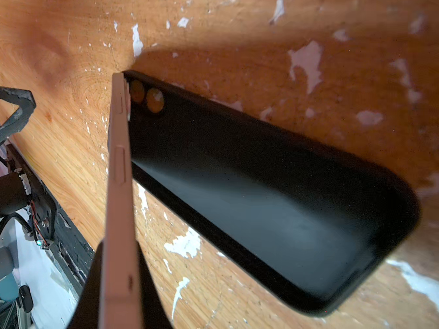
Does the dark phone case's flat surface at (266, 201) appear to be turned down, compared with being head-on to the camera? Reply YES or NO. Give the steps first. Normal (right, down, forward): [-0.43, 0.31, -0.85]
Result: YES
